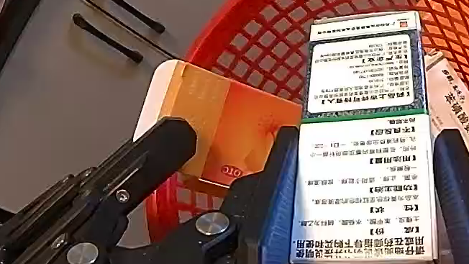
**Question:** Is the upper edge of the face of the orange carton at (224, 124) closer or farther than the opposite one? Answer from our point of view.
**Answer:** Closer.

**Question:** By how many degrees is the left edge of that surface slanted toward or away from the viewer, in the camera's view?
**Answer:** 19° toward.

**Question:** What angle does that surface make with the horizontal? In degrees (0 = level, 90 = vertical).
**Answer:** 70°.

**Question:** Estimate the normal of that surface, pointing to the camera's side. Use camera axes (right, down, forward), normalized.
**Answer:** x=0.34, y=0.17, z=-0.93

